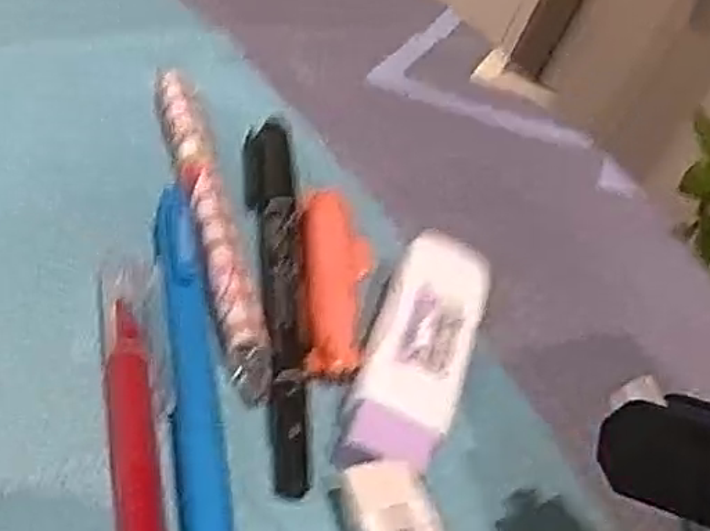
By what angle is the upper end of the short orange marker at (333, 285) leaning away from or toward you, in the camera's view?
away by 45 degrees
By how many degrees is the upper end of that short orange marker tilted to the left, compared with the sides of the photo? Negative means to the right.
2
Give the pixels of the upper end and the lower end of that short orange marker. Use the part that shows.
(329, 189) and (336, 382)
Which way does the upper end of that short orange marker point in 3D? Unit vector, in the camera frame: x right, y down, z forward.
[-0.03, -0.70, 0.72]
